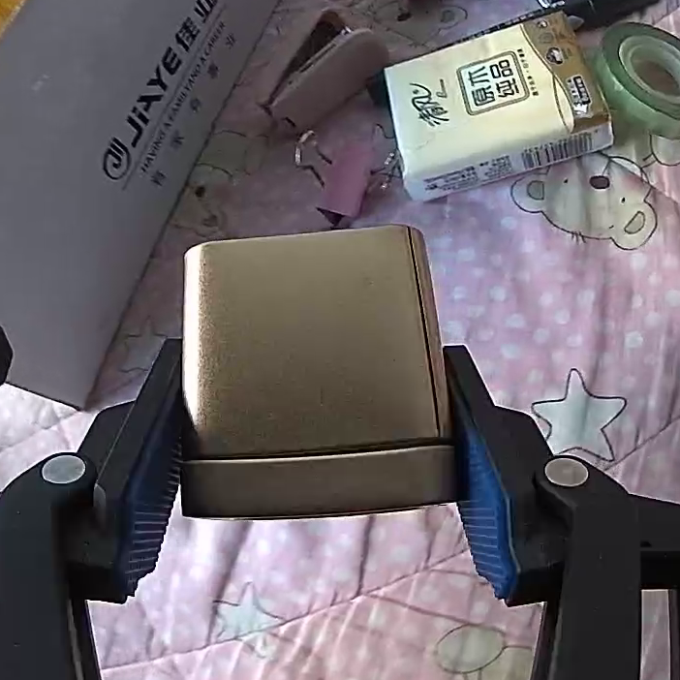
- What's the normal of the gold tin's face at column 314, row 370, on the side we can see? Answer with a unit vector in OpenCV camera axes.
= x=-0.08, y=-0.23, z=-0.97
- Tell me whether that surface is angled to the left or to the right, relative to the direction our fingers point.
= Left.
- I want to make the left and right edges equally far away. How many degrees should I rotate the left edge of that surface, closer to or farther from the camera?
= Turn it closer to the camera by 7°.
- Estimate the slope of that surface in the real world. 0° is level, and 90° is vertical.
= 21°.
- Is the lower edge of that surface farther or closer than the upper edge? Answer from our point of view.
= Closer.
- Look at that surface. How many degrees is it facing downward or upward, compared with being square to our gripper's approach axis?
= Up by 41°.
